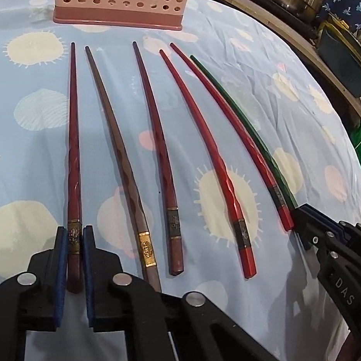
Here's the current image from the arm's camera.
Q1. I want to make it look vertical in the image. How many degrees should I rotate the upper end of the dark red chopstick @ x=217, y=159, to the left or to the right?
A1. Turn it 22° to the right

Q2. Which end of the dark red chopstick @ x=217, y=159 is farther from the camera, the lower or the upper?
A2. The upper end

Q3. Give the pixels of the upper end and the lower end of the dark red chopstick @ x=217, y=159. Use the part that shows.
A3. x=160, y=50 and x=250, y=277

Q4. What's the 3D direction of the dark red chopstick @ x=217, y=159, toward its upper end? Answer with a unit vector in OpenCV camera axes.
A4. [-0.27, -0.87, 0.41]

